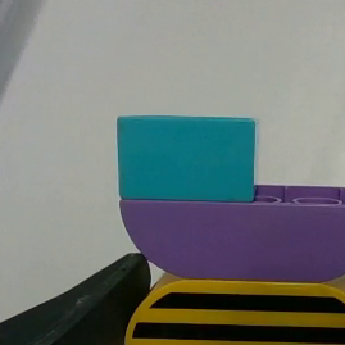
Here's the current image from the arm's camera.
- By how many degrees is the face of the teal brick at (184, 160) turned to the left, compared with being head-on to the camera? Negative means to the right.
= 9
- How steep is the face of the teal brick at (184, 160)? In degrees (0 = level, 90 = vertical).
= 16°.
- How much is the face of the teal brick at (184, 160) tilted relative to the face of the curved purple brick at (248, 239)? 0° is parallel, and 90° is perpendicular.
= 4°.
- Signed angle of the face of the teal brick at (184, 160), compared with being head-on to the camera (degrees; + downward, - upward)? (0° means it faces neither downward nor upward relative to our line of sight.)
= 4
